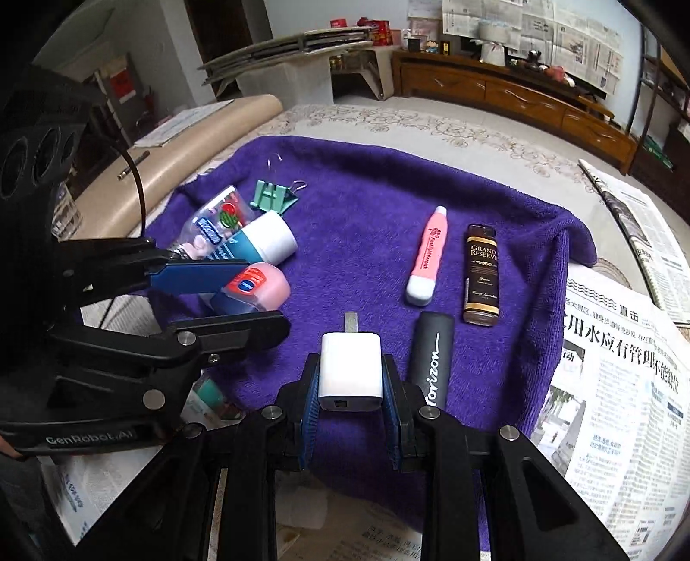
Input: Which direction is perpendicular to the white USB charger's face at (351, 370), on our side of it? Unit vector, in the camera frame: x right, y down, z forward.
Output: x=-0.04, y=-0.65, z=-0.76
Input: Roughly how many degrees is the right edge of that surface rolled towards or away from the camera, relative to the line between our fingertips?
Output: towards by 2 deg
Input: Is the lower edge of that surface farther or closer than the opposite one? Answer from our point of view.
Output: closer
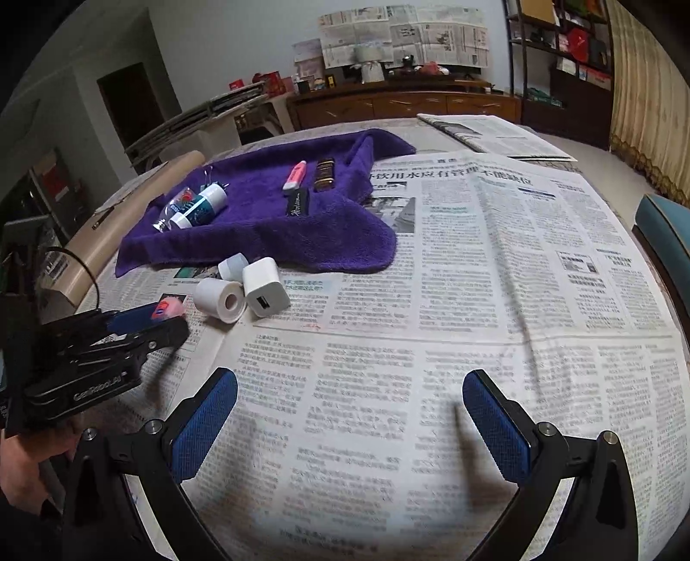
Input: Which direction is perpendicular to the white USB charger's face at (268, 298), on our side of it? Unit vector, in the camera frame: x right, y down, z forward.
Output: x=0.36, y=0.58, z=-0.73
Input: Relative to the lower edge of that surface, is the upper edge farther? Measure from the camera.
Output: no
